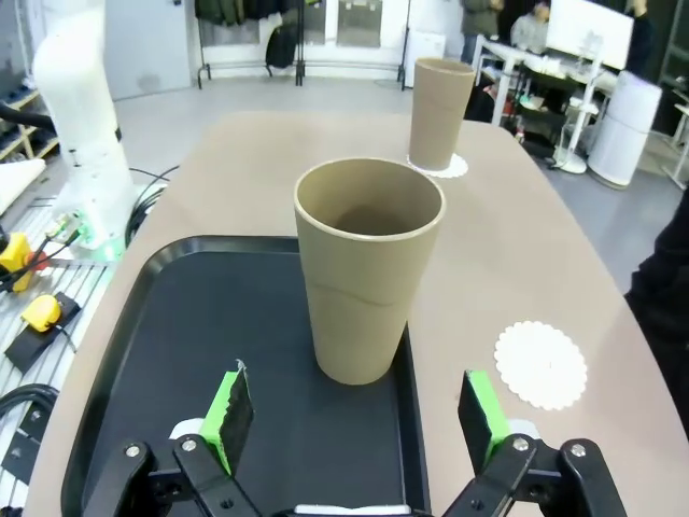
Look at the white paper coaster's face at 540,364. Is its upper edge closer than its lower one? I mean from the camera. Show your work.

Normal (right, down, forward): (0.04, -0.74, -0.67)
Result: no

